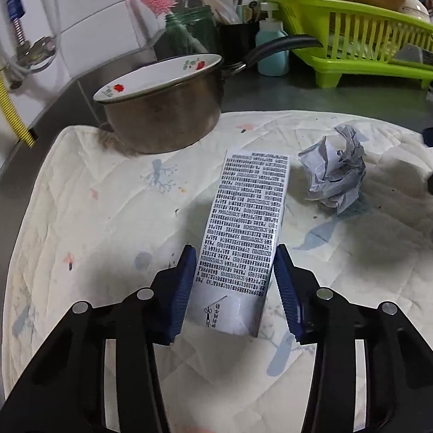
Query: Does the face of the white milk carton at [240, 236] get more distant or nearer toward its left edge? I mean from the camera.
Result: more distant
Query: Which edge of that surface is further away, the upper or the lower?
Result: upper
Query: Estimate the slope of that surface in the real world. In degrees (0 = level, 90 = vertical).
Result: 15 deg
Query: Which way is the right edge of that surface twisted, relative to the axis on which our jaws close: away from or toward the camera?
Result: toward
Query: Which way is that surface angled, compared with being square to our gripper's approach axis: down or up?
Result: up
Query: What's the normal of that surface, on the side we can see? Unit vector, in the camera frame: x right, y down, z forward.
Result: [-0.25, -0.29, -0.92]
